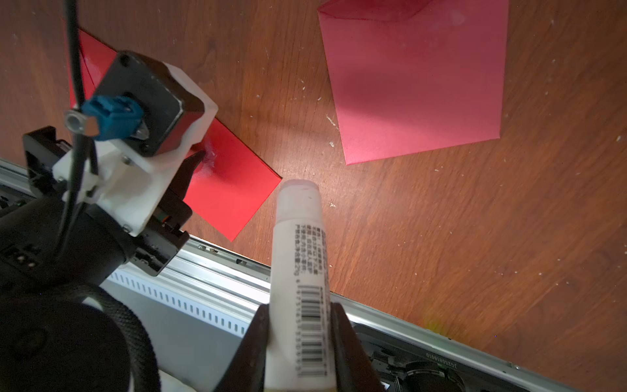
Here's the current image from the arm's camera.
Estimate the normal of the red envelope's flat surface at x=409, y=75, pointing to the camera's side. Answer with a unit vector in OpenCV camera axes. (-0.22, 0.43, -0.88)
